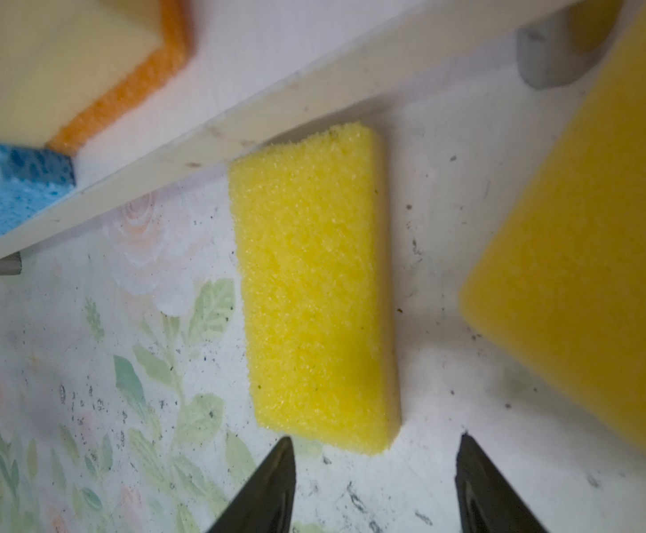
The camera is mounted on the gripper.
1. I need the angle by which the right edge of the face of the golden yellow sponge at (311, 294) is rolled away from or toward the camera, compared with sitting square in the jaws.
Toward by 27°
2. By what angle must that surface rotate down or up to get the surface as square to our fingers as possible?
Turn it down by 20°
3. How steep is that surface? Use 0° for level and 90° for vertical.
1°
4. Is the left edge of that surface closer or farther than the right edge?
Farther
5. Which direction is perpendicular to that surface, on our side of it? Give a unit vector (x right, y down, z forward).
x=-0.59, y=0.07, z=-0.80
